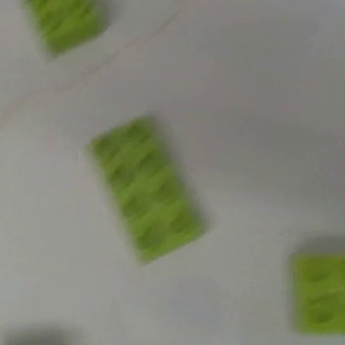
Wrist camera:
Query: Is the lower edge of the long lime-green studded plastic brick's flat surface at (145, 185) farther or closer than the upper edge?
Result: closer
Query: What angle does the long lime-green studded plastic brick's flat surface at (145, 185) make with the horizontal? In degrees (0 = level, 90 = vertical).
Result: 2°
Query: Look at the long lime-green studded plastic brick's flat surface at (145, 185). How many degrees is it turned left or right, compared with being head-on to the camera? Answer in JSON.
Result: {"direction": "left", "degrees": 6}
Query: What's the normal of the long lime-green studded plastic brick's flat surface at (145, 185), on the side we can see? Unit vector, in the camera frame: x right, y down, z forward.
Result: [-0.06, -0.22, -0.97]
